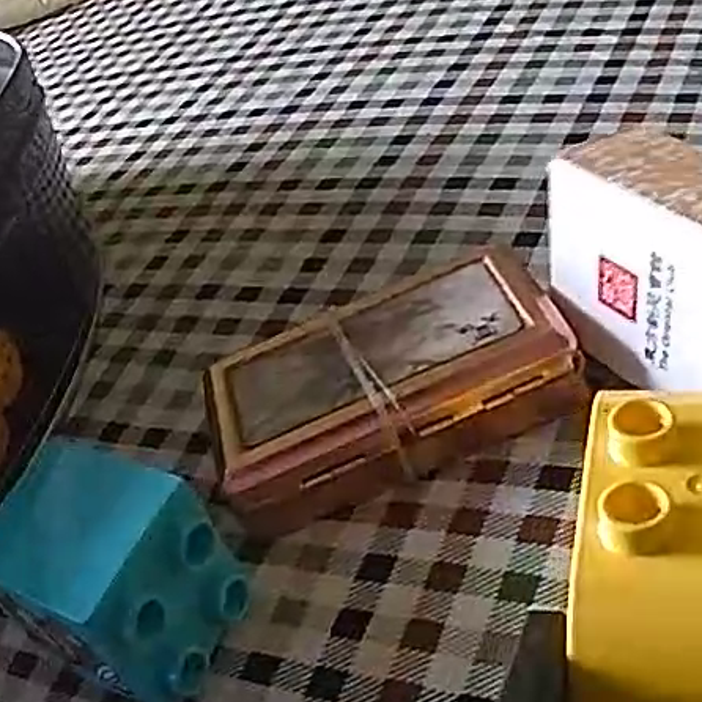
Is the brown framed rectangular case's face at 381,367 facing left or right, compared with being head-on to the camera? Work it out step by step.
Normal (right, down, forward): x=-0.32, y=-0.73, z=-0.60
Result: left

